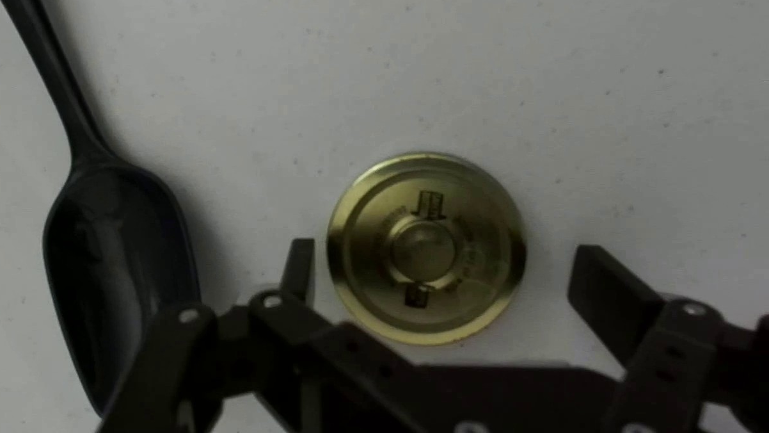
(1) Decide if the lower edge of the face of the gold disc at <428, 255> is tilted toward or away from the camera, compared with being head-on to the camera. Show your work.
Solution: Normal (right, down, forward): [-0.06, 0.17, -0.98]
Result: away
